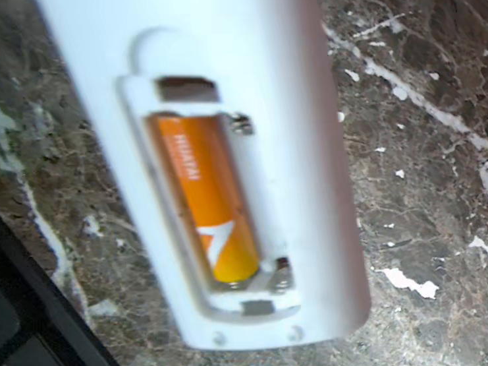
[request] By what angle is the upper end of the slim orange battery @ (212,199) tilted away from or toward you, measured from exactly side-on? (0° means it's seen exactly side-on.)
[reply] Toward me by 24°.
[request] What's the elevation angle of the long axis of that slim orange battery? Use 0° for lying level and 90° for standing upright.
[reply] 31°.
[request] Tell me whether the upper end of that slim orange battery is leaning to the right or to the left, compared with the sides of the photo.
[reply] To the left.
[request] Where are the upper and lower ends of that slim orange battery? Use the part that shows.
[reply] (184,111) and (239,282)
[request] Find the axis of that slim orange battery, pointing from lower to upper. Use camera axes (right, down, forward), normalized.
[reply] x=-0.22, y=-0.89, z=-0.39
